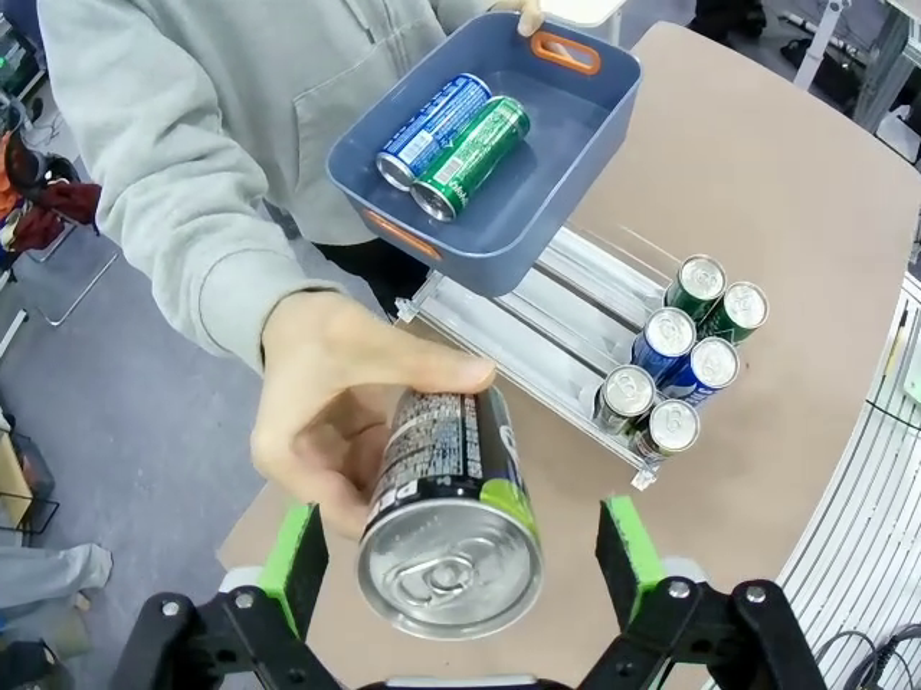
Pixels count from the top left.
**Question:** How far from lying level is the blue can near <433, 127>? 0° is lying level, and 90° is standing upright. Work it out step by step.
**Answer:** Ends: upper <481, 79>; lower <388, 176>
Axis, lower to upper (right, down, forward): [0.58, -0.79, 0.19]
Up: [-0.13, -0.31, -0.94]
Result: 1°.

